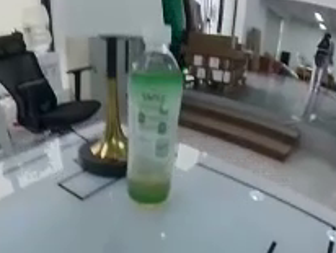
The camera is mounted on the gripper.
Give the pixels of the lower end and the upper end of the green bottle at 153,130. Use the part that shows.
147,203 and 158,51
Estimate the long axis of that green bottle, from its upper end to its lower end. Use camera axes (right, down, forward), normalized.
[-0.10, 0.93, 0.34]
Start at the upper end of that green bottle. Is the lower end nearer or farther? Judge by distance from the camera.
farther
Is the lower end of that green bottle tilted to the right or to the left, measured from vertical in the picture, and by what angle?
4° left
